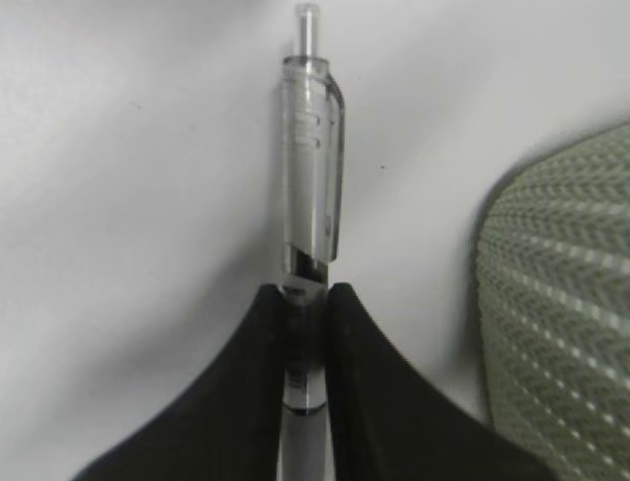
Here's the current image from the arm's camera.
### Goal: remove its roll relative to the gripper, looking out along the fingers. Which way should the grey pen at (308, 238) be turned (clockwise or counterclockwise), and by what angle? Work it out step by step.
Ends: upper (315, 4); lower (300, 480)
Axis, lower to upper (right, down, forward): (0.03, -0.97, -0.23)
Fingers: (-0.03, -0.45, 0.89)
Result: turn it 2 degrees counterclockwise

